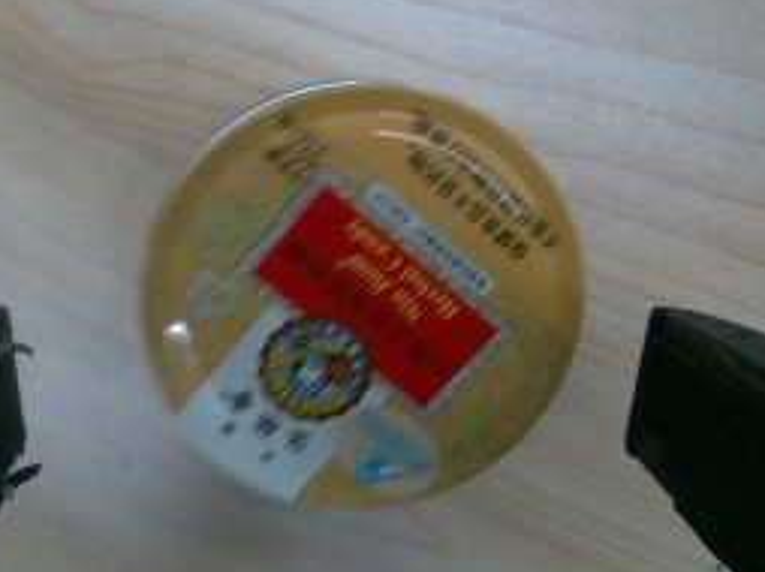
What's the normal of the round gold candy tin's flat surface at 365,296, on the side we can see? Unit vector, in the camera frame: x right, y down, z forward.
(0.22, 0.24, -0.95)
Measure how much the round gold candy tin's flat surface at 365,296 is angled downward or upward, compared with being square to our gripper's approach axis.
up by 3°
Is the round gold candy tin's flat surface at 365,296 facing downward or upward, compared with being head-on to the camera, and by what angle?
down by 15°
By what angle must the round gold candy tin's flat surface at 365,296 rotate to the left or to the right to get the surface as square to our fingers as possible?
turn it left by 3°
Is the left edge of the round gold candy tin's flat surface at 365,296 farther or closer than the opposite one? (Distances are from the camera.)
closer
